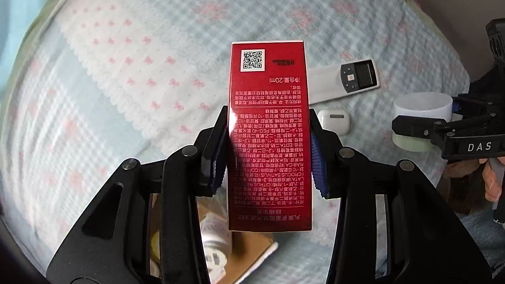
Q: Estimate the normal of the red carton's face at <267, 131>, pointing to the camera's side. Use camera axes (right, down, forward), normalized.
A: (-0.07, 0.07, -0.99)
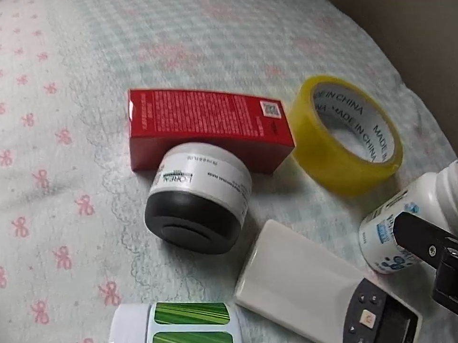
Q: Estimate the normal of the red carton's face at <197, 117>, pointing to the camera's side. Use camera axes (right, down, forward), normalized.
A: (0.23, -0.42, -0.88)
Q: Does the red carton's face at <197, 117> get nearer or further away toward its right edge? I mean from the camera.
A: Further away
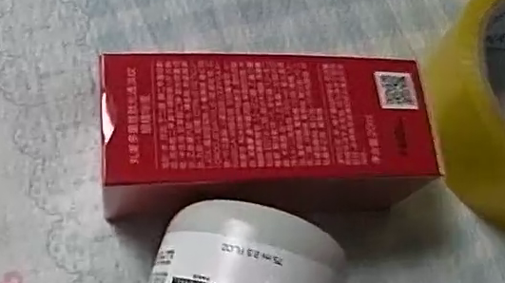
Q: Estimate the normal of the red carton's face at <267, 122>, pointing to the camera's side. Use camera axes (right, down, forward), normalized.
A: (0.20, -0.29, -0.93)
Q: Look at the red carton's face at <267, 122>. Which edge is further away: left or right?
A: The right edge
